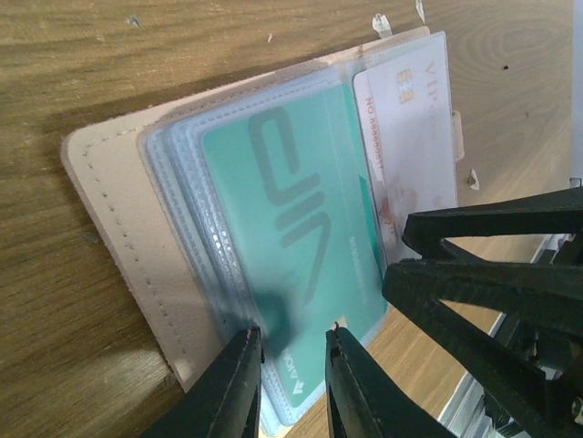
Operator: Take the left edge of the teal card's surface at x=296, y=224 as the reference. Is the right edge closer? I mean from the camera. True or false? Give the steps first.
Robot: Normal (right, down, forward): [0.69, 0.09, -0.72]
Result: False
